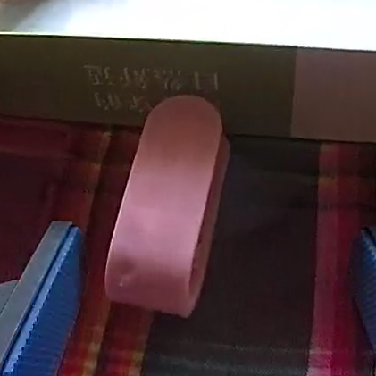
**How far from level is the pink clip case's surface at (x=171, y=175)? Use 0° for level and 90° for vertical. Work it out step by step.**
Normal (right, down, forward): [-0.10, -0.42, -0.90]
Up: [-0.11, -0.48, -0.87]
Result: 4°.

